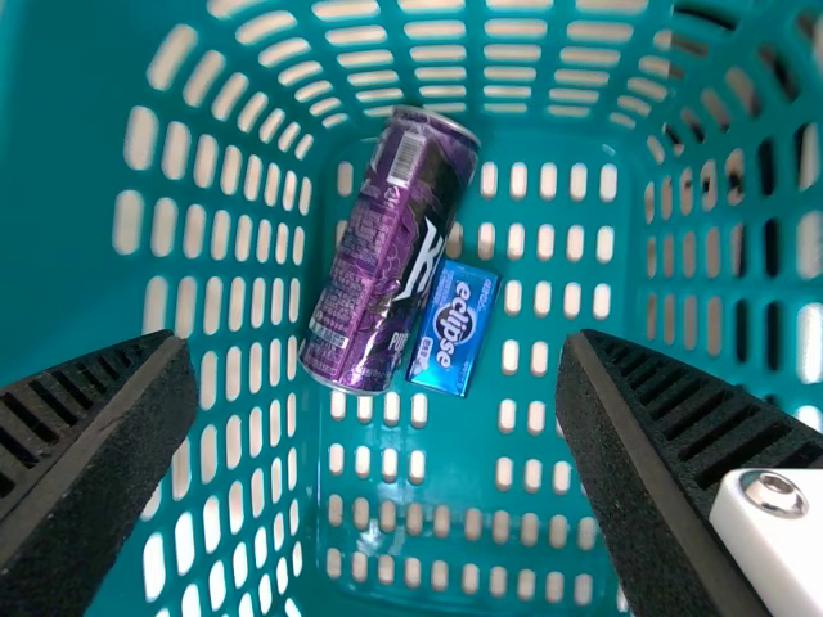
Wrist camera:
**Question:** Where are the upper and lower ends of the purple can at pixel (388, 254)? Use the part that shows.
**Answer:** (441, 116) and (338, 388)

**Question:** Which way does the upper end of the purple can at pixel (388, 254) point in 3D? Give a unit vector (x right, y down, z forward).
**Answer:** (0.36, -0.93, -0.11)

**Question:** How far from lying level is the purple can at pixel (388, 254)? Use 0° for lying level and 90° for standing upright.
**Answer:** 0°.

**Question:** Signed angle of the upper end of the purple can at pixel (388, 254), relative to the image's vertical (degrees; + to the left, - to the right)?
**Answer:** -21

